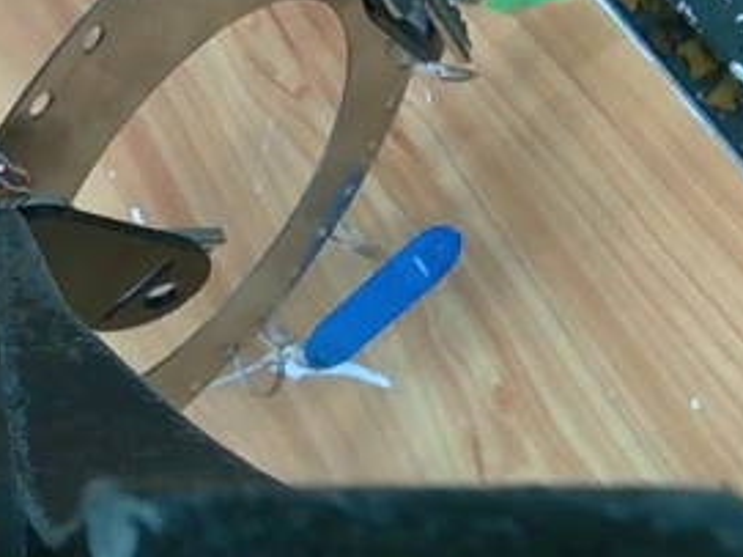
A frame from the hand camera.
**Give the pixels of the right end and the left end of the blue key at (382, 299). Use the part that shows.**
(458, 231) and (307, 365)

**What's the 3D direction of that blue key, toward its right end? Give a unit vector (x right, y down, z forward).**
(0.69, -0.65, -0.31)

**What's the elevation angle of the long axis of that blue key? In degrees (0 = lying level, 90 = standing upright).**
0°.

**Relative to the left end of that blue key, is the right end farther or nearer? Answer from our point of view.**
Nearer.

